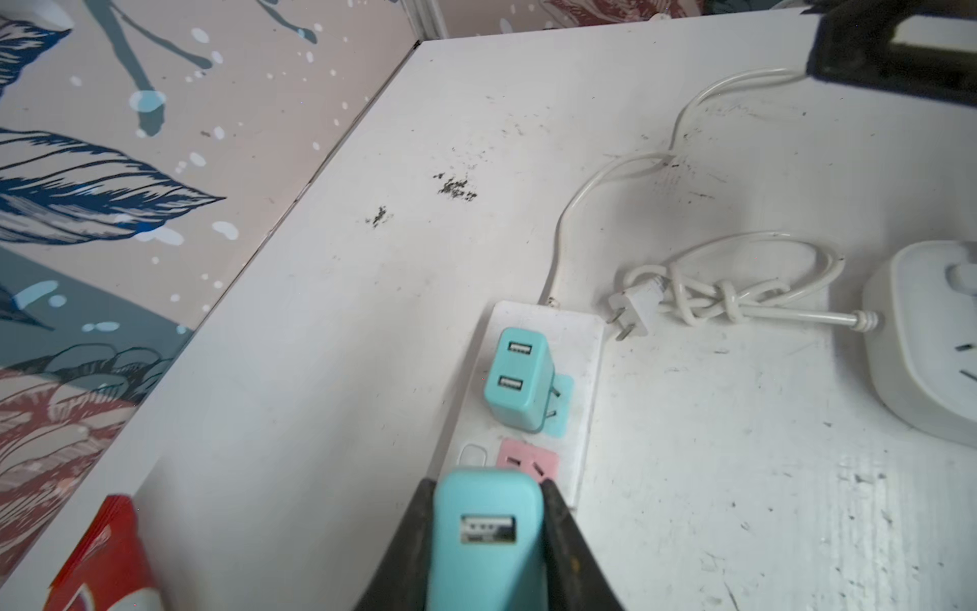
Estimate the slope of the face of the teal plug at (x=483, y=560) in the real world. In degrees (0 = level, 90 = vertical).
20°
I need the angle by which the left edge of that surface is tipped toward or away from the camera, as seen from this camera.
toward by 2°
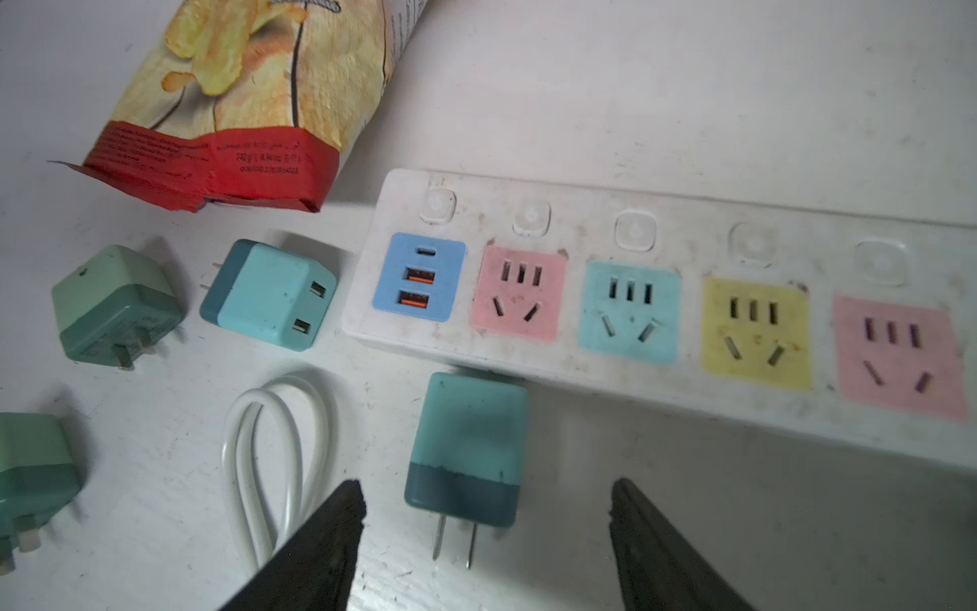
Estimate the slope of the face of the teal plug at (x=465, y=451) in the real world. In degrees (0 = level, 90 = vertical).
2°
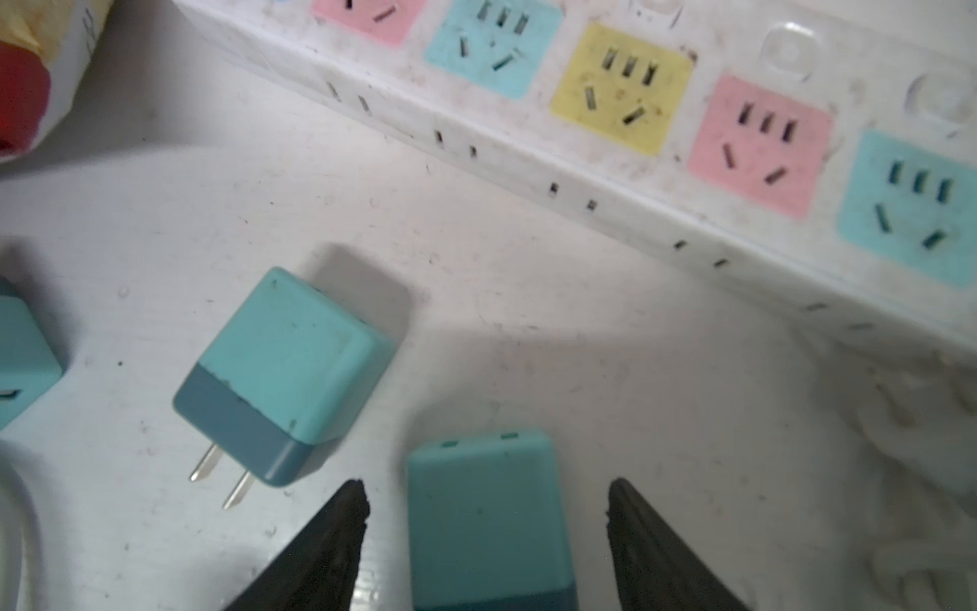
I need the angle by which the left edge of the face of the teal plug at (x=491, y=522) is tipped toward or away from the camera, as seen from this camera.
toward by 3°
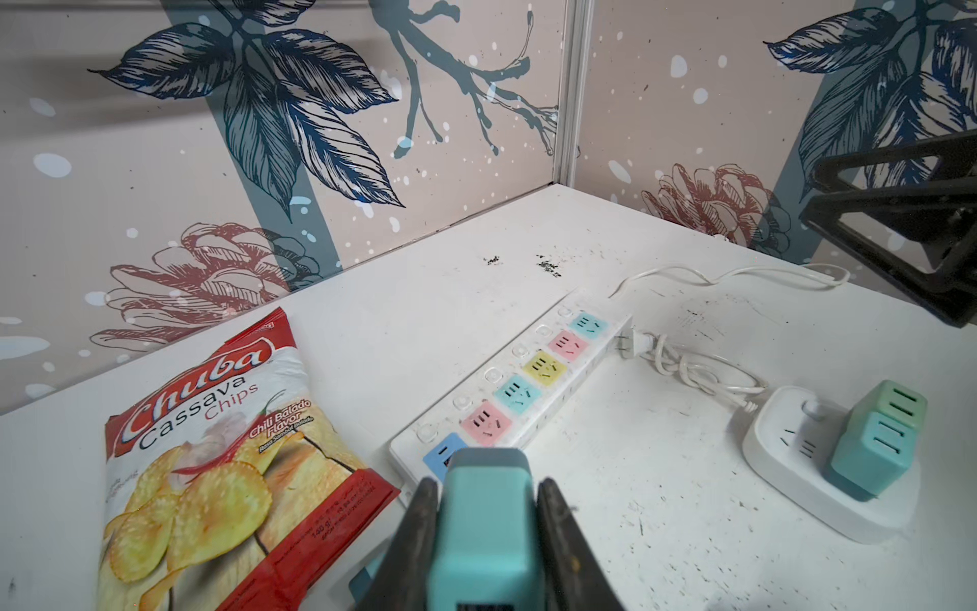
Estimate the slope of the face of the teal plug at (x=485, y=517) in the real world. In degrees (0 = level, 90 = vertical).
23°
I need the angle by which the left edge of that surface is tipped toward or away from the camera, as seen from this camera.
away by 7°
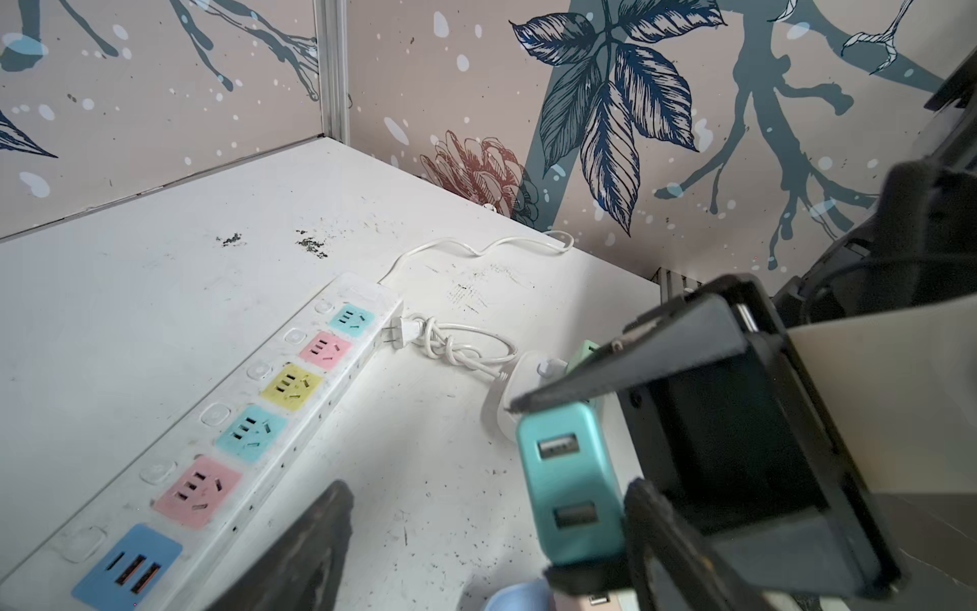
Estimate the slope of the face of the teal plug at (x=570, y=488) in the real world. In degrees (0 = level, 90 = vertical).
42°
